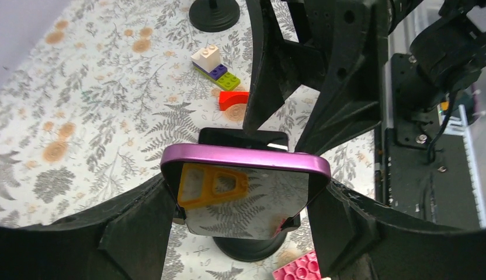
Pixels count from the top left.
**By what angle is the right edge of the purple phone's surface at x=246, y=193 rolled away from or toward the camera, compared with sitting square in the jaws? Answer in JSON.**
{"direction": "toward", "degrees": 1}

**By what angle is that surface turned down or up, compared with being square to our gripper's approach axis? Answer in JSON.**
{"direction": "down", "degrees": 4}

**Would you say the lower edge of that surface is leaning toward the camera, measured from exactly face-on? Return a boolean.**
false

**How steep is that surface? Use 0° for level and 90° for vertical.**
80 degrees

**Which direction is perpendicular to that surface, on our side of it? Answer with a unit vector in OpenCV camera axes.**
(-0.03, 0.80, -0.59)

